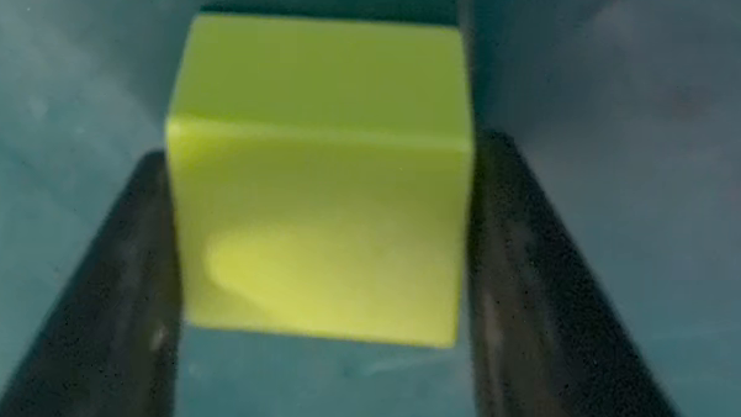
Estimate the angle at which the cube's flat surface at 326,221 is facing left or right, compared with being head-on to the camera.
4 degrees left
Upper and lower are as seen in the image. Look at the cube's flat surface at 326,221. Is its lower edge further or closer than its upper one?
Further
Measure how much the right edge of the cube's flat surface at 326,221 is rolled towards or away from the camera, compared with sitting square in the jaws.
4 degrees towards
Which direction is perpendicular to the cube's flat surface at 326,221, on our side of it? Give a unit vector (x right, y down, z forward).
x=-0.01, y=0.77, z=-0.64
